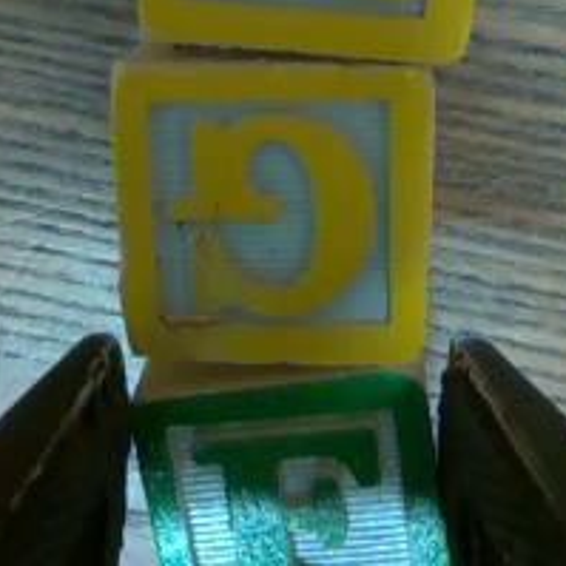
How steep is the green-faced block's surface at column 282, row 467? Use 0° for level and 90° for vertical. 4 degrees.
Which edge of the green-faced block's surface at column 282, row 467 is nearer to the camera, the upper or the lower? Upper.
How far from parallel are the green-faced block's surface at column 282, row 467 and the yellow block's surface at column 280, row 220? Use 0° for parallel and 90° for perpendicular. 2 degrees.
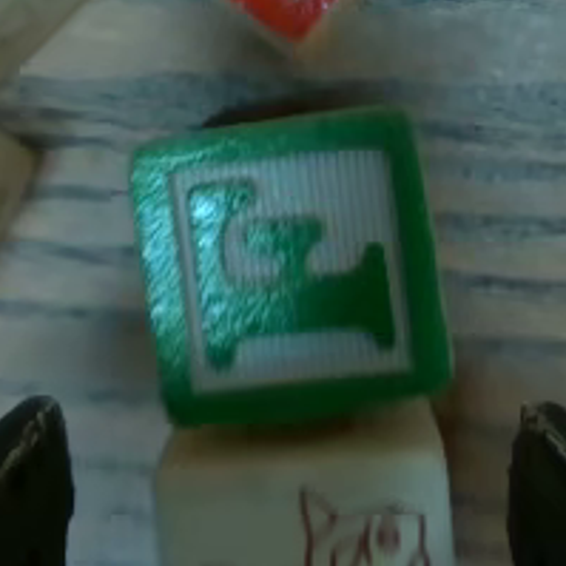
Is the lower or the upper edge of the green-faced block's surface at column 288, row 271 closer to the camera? Upper.
